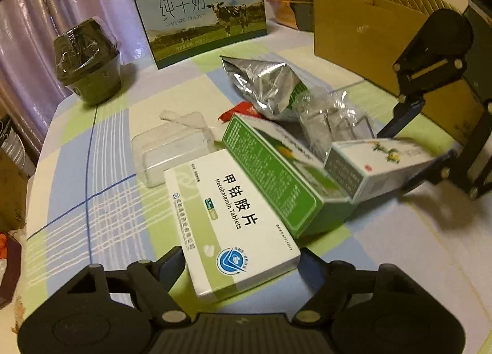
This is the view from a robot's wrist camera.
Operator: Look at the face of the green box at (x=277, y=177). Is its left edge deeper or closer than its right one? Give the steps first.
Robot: Normal (right, down, forward): [-0.75, -0.07, -0.66]
Result: deeper
